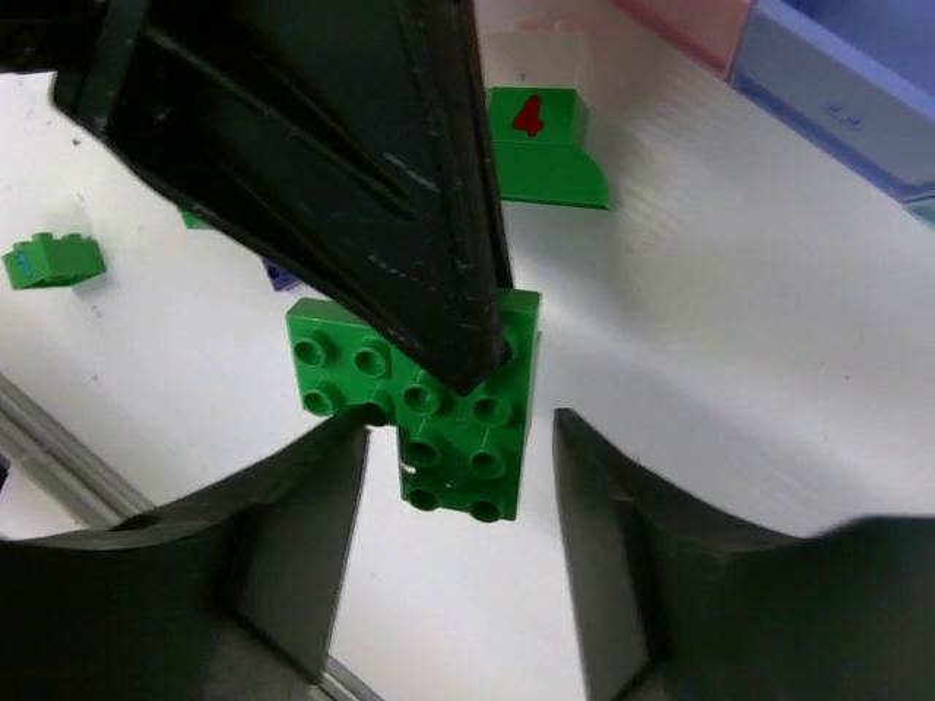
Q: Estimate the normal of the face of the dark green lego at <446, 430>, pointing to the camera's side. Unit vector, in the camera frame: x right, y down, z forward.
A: (-0.23, 0.45, -0.86)
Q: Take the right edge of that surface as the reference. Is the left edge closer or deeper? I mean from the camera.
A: deeper
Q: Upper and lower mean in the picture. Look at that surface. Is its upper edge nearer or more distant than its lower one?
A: nearer
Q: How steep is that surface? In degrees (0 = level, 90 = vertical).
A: 18 deg
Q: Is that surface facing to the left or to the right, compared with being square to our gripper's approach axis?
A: left
